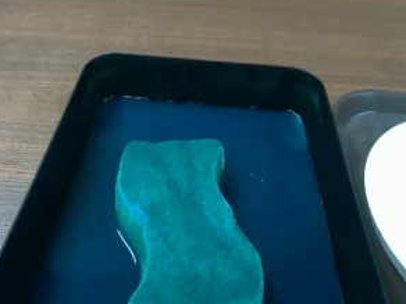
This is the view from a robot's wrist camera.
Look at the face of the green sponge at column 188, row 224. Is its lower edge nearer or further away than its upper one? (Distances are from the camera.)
nearer
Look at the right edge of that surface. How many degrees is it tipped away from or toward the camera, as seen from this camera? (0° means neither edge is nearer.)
2 degrees away
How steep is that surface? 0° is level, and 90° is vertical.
1 degree
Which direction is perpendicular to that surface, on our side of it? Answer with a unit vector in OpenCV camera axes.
[0.05, -0.69, -0.73]
